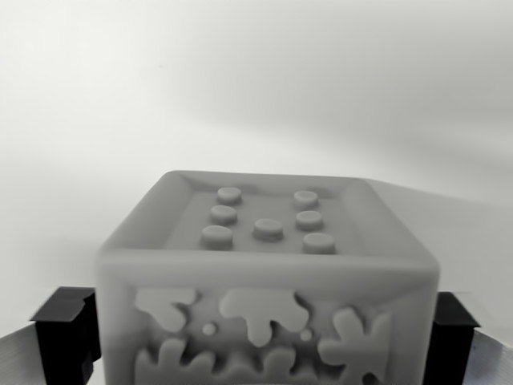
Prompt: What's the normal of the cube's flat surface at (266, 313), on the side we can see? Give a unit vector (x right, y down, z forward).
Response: (-0.02, 0.26, -0.97)

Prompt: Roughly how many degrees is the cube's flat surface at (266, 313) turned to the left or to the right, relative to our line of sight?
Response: 0°

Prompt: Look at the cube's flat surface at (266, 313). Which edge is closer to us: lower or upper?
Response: Upper

